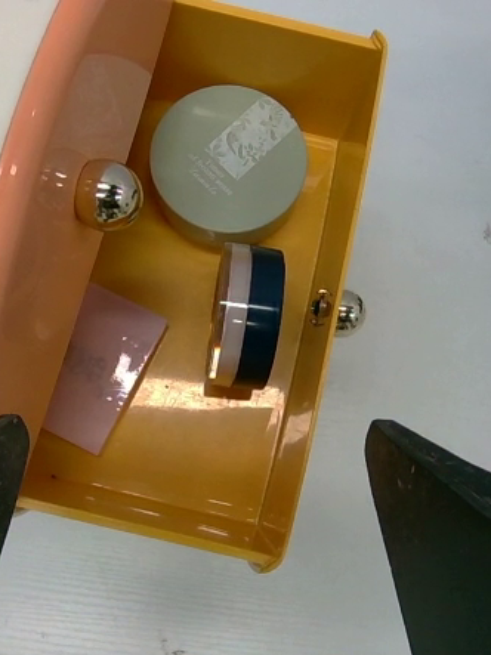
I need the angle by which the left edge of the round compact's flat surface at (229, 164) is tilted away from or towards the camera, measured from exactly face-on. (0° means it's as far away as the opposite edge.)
Towards by 4 degrees.

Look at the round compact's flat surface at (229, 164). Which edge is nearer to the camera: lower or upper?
Lower.

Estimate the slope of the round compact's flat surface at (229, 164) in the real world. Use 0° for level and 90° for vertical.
2 degrees.

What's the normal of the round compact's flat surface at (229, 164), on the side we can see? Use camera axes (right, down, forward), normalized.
(0.09, -0.18, -0.98)

